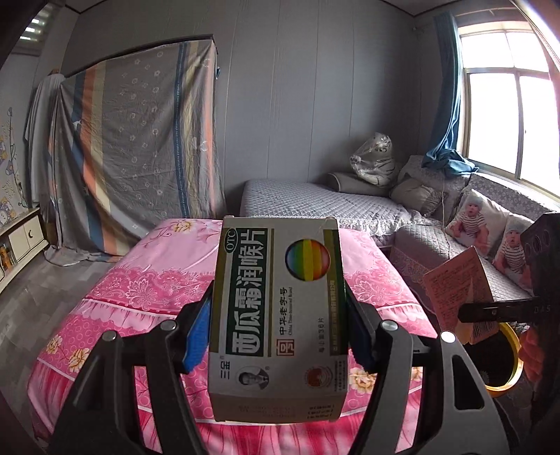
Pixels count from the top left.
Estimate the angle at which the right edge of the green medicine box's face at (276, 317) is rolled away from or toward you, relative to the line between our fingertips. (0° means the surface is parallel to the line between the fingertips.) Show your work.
Normal (right, down, forward): (-0.01, -0.51, -0.86)
Line between the fingertips: (1.00, 0.01, 0.01)
Result: toward by 1 deg
